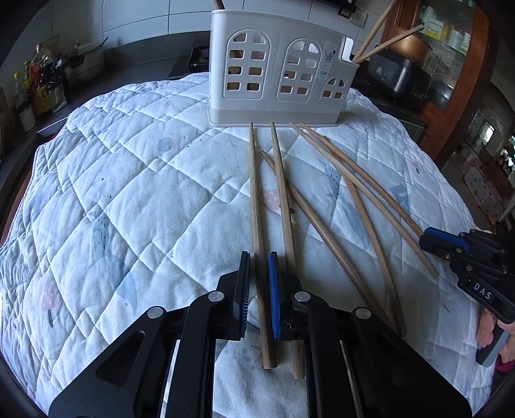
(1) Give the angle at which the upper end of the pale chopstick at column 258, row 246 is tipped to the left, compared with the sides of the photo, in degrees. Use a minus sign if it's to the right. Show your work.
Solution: Ends: upper column 249, row 122; lower column 268, row 368
Result: 4
